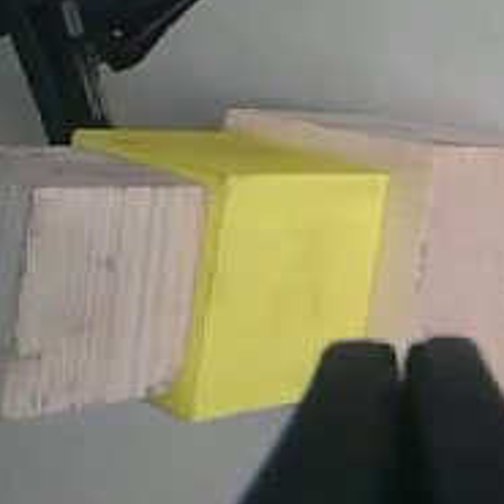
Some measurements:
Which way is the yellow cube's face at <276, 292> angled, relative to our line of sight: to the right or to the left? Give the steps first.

Normal (right, down, forward): (0.70, 0.11, -0.71)
Result: To the right

